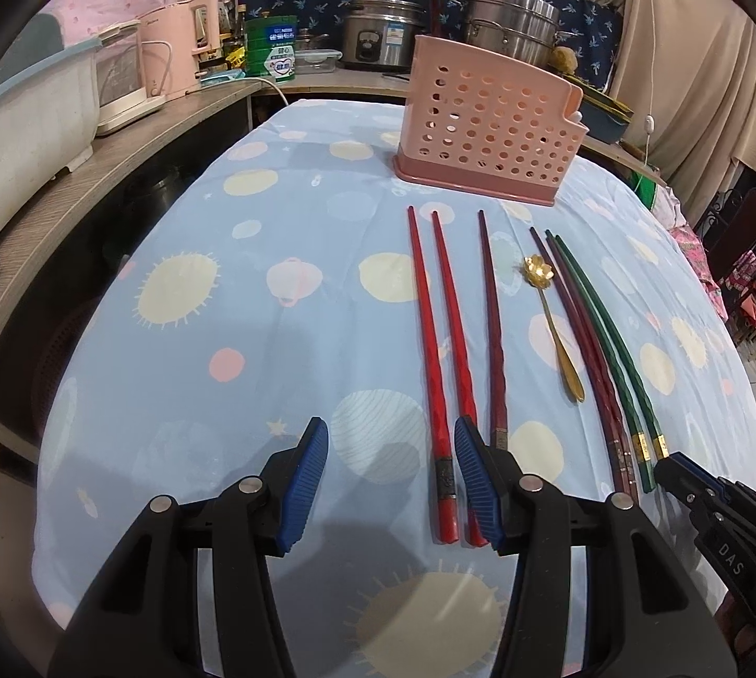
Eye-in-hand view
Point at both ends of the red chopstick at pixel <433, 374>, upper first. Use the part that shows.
<409, 206> and <449, 543>
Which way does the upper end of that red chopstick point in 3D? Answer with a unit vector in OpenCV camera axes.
x=-0.01, y=-0.82, z=0.58
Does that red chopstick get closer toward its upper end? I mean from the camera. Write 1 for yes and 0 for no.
0
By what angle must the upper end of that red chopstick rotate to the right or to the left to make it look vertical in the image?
turn it right by 7 degrees
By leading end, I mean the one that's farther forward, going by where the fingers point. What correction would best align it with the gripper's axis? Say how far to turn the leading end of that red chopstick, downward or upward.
turn it down by 39 degrees
